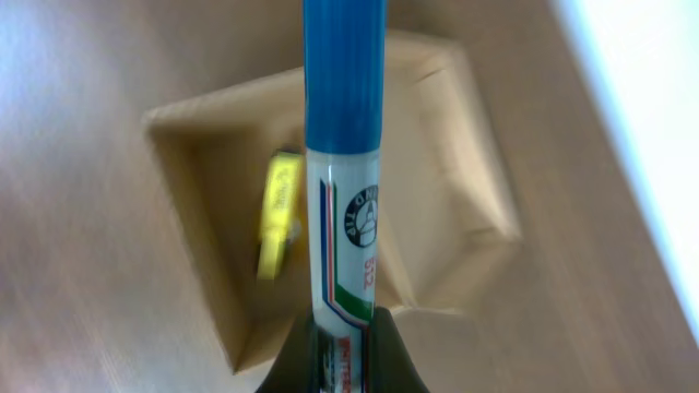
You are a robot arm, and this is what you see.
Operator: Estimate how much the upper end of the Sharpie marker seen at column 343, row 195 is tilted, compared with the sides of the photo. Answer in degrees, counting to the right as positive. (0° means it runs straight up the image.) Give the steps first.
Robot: Ends: upper column 343, row 0; lower column 343, row 391
Result: 0
